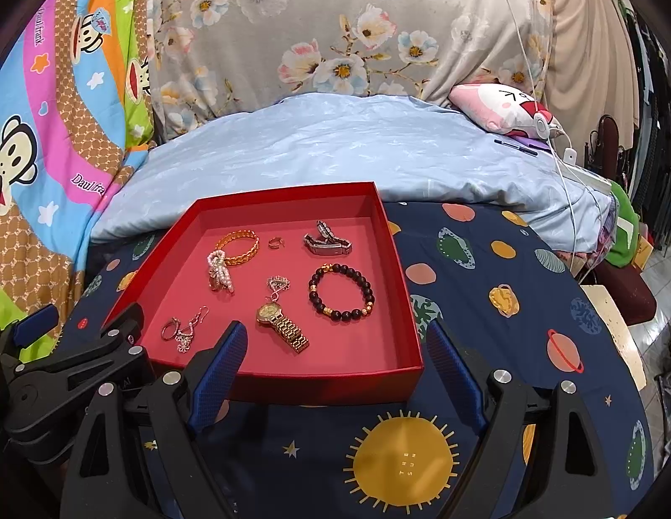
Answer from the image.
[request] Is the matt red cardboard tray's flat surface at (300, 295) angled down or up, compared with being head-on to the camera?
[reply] up
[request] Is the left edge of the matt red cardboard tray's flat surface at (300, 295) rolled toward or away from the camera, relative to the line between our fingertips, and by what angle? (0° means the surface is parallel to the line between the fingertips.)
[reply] away by 4 deg
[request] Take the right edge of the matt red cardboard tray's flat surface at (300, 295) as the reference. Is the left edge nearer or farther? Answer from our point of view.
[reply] farther
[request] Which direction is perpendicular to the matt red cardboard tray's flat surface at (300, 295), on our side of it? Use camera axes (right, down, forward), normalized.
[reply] [-0.07, -0.76, -0.64]
